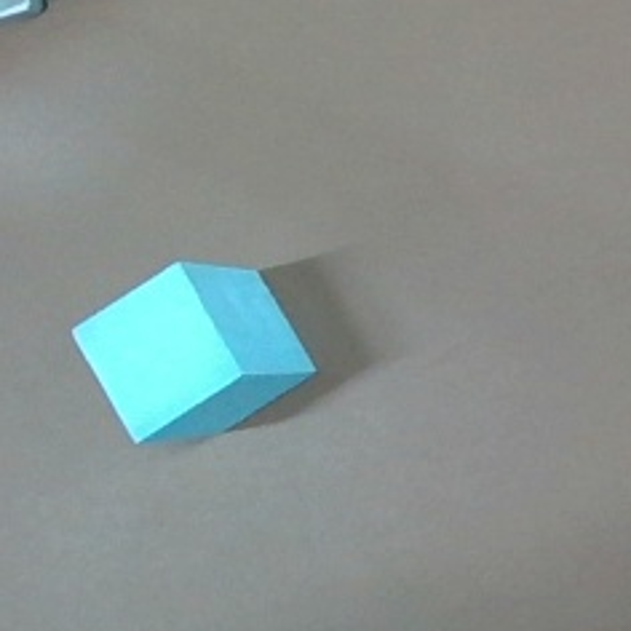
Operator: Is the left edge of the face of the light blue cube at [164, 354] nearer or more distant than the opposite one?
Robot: More distant
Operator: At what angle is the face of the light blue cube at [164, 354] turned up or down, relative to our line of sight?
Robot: 0°
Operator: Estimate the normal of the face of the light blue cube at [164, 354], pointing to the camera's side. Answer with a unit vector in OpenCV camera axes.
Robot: x=-0.52, y=-0.02, z=-0.85
